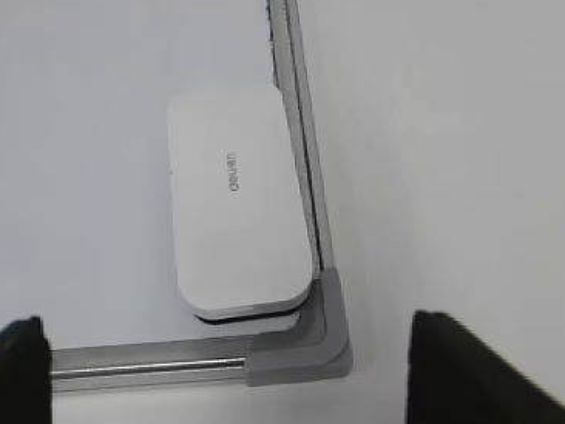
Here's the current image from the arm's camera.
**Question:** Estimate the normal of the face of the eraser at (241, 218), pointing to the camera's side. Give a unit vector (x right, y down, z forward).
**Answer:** [0.00, -0.58, -0.82]

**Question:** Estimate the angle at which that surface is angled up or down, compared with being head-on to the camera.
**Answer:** up by 35°

